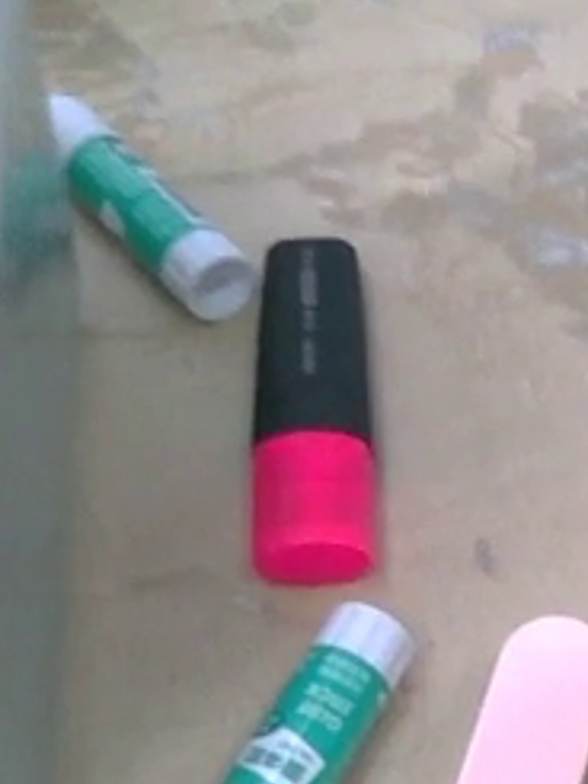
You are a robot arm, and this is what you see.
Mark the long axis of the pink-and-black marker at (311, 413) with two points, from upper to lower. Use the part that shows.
(309, 237) and (312, 584)
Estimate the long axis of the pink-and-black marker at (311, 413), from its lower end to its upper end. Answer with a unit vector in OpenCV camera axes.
x=0.01, y=-0.70, z=0.72
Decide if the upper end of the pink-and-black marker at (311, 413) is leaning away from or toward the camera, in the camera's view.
away
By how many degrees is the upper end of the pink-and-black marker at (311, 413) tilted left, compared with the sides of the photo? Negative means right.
0
